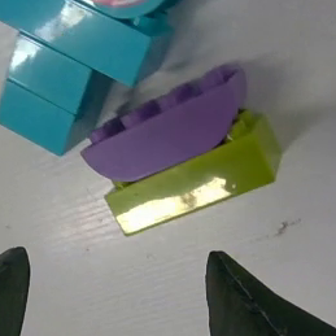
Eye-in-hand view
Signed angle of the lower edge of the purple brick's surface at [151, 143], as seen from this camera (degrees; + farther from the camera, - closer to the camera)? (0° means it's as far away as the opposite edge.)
17

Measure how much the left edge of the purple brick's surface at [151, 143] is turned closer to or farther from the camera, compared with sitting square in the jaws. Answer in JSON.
{"direction": "farther", "degrees": 20}

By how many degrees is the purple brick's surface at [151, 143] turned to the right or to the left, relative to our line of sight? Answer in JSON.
{"direction": "left", "degrees": 20}

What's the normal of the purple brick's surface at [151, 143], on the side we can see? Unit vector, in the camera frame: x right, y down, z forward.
x=-0.30, y=0.31, z=-0.90

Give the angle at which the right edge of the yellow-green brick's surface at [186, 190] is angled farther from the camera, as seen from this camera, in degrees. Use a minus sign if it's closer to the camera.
-14

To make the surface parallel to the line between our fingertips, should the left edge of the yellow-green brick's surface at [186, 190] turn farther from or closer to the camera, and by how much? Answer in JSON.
{"turn": "closer", "degrees": 17}

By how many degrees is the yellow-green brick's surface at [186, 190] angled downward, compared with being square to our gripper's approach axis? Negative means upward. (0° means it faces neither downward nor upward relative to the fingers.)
-26

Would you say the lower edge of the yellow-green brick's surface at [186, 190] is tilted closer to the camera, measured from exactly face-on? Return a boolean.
False

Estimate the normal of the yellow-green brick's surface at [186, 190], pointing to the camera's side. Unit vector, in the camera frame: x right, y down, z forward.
x=-0.25, y=0.34, z=-0.91

